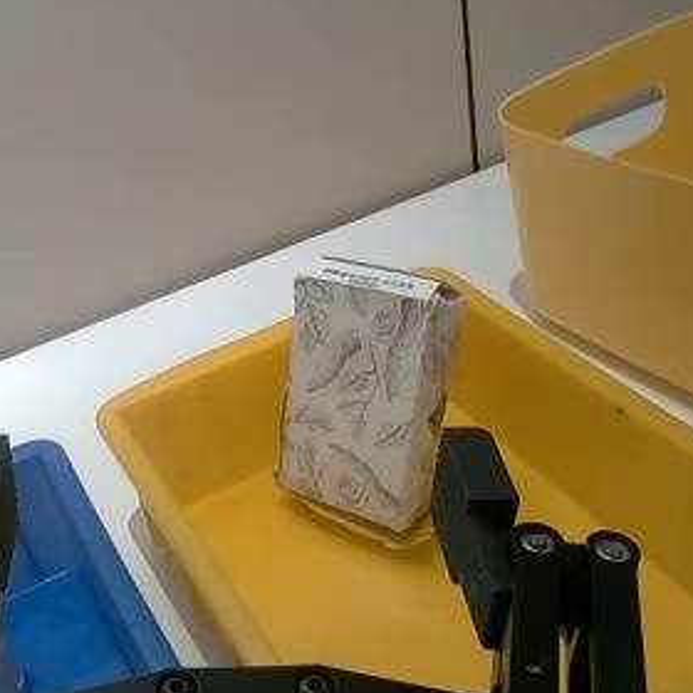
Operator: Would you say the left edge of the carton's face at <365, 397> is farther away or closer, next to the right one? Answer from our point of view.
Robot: farther away
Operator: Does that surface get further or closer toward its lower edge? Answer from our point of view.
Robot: further
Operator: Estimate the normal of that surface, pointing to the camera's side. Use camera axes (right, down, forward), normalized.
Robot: (-0.51, 0.19, -0.84)
